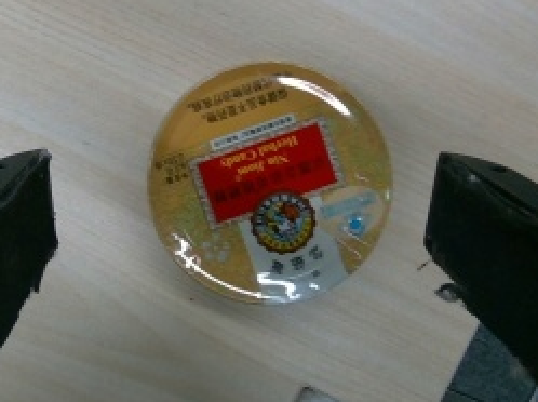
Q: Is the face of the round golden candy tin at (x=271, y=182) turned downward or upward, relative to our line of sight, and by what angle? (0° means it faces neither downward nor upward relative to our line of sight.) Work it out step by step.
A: Normal (right, down, forward): [0.15, 0.13, -0.98]
Result: downward by 5 degrees
